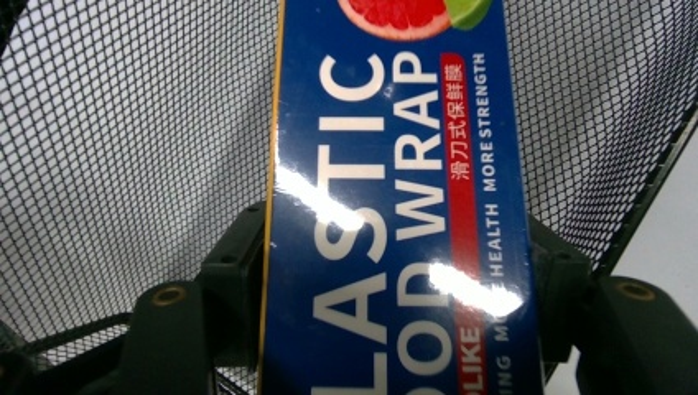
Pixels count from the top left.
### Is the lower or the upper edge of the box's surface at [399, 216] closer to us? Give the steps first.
Normal (right, down, forward): [-0.05, -0.25, -0.97]
Result: lower

